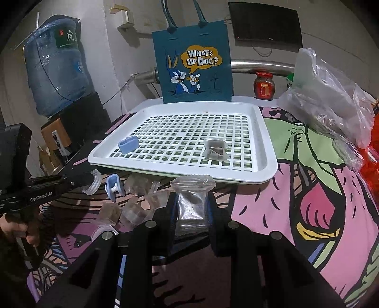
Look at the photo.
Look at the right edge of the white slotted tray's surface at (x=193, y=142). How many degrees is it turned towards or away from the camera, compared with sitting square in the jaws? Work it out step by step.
Normal (right, down, forward): [-0.14, -0.79, -0.60]
Line between the fingertips: [1.00, 0.00, 0.00]
Result: towards by 8°

